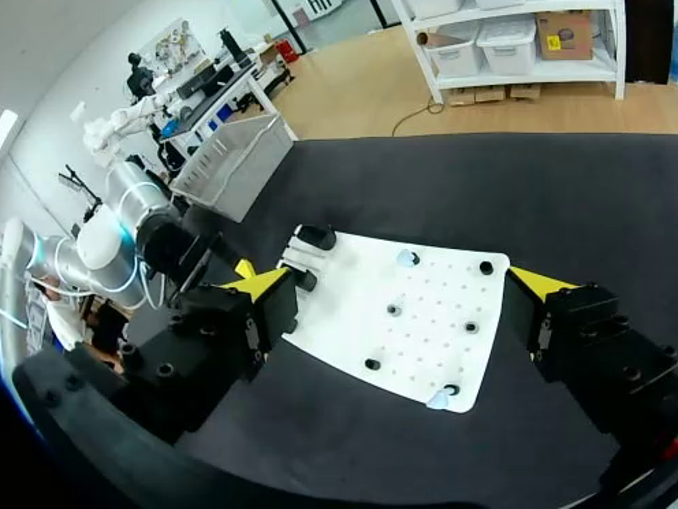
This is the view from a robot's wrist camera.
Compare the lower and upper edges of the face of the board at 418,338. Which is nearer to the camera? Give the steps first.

Normal (right, down, forward): x=-0.54, y=-0.44, z=-0.72
Result: Lower

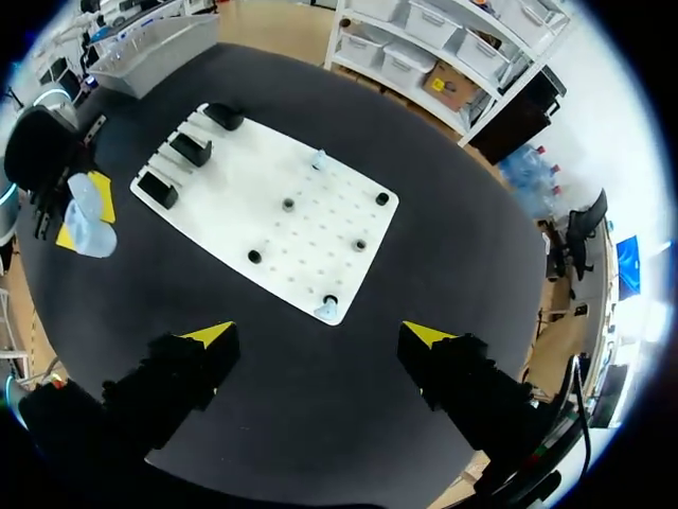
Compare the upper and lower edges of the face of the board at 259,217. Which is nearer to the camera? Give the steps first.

Normal (right, down, forward): x=0.20, y=-0.18, z=-0.96
Result: Lower

